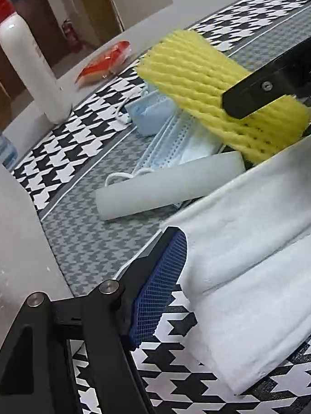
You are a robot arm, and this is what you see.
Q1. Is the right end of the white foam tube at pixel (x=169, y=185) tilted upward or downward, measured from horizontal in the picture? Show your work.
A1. Ends: right (x=243, y=162); left (x=96, y=208)
Result: upward

